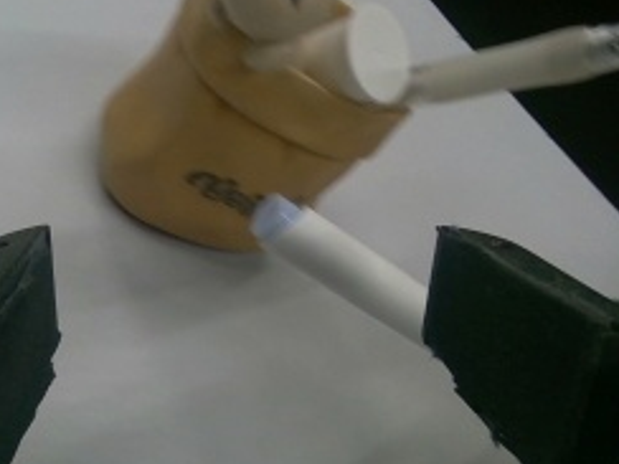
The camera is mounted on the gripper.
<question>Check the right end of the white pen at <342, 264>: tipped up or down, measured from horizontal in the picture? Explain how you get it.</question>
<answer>Ends: right <435, 325>; left <257, 208>
Result: Down</answer>
